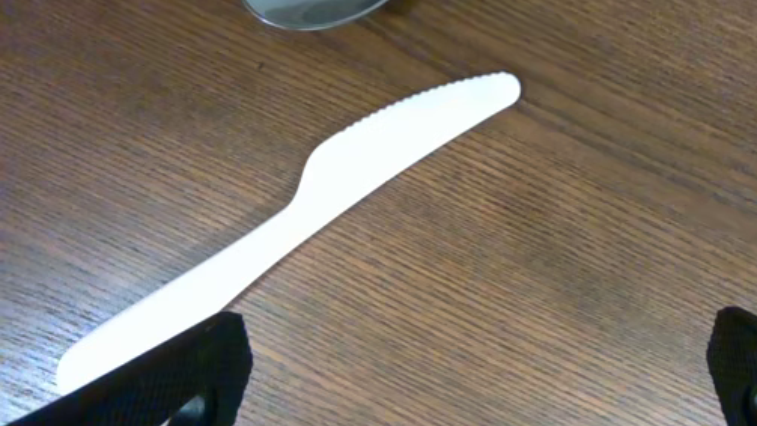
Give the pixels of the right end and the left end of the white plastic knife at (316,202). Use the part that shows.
(504,61) and (62,393)

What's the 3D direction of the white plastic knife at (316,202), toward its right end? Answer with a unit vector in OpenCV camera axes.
(0.78, -0.59, -0.21)

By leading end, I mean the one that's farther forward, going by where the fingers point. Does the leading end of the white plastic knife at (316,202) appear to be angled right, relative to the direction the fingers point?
Yes.

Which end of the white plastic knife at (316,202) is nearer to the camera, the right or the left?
Right.

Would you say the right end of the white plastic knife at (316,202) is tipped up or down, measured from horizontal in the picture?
Up.

